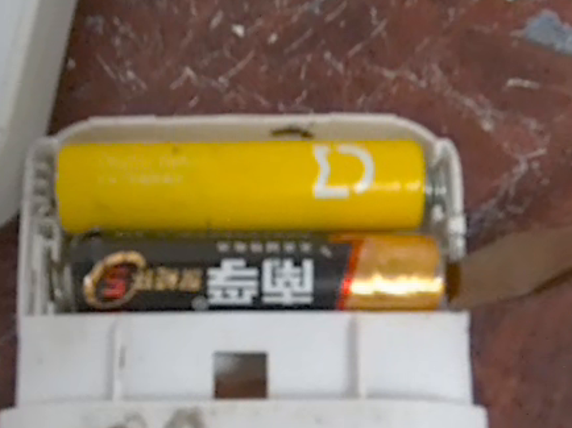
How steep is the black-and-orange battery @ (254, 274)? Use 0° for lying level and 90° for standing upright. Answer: 0 degrees
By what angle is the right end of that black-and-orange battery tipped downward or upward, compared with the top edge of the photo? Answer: 1 degree up
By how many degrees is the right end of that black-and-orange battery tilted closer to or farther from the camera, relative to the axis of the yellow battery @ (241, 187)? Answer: 0 degrees
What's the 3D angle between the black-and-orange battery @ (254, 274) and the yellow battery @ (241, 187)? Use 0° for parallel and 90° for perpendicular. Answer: 0 degrees
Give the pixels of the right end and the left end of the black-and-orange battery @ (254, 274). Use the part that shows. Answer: (444, 272) and (63, 276)
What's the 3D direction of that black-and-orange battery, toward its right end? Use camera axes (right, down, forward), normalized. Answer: (1.00, -0.01, 0.01)
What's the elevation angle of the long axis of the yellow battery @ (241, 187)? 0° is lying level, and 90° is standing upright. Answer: 0 degrees
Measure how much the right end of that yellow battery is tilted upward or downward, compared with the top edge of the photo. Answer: 1 degree up
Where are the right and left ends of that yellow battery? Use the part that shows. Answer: (426, 184) and (55, 190)
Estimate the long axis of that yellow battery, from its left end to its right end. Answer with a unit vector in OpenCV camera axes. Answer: (1.00, -0.01, 0.01)
